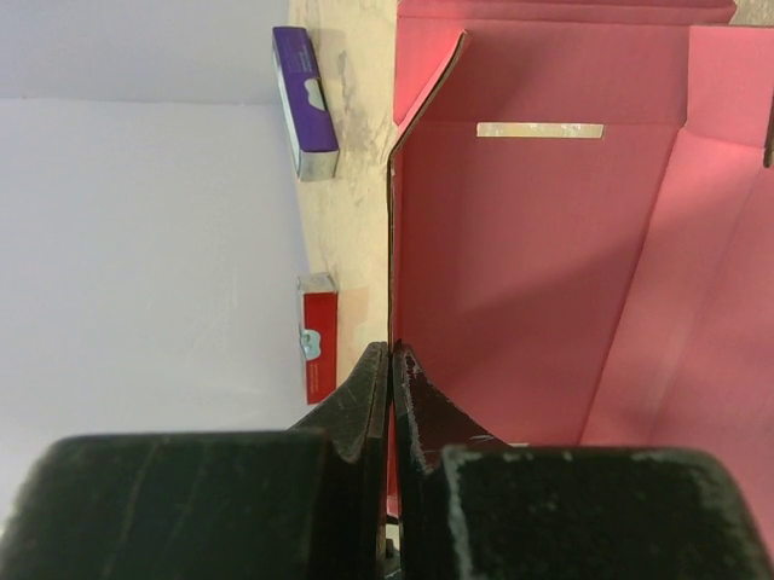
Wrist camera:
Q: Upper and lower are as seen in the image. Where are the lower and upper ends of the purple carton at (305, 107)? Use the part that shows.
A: (319, 180) and (289, 25)
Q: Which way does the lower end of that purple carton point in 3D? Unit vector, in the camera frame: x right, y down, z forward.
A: x=0.21, y=0.91, z=-0.35
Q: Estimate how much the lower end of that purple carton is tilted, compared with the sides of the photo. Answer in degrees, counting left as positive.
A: -11
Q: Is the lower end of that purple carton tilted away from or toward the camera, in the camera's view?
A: toward
